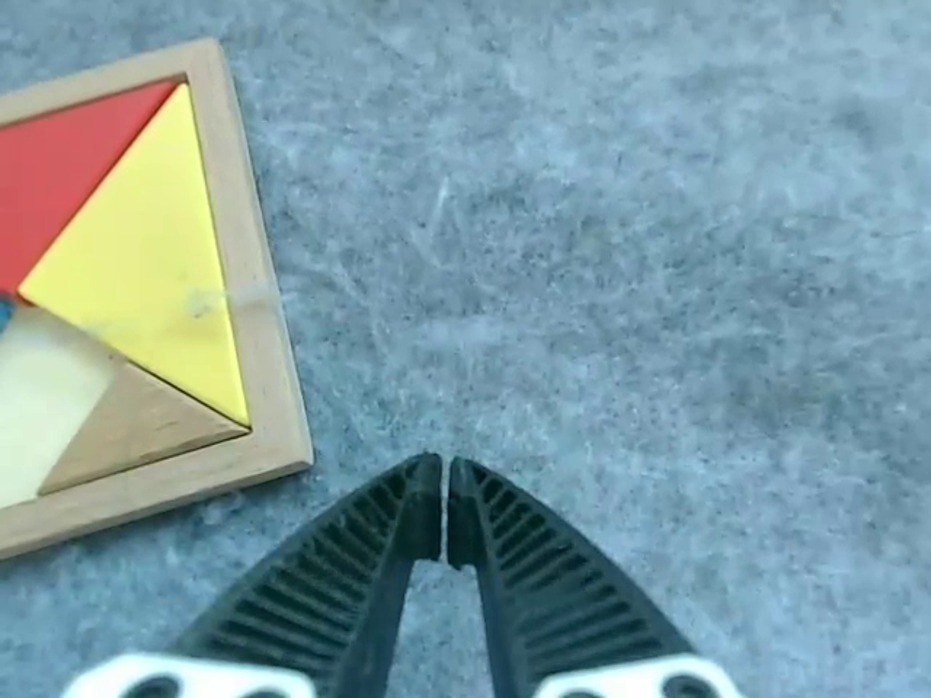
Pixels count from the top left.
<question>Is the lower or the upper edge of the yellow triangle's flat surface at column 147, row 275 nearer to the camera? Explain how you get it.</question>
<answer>Normal (right, down, forward): (-0.06, -0.29, -0.96)
Result: The lower edge.</answer>
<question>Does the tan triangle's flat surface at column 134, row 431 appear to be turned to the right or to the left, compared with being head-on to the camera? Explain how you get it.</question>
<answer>Normal (right, down, forward): (-0.08, -0.26, -0.96)
Result: To the left.</answer>
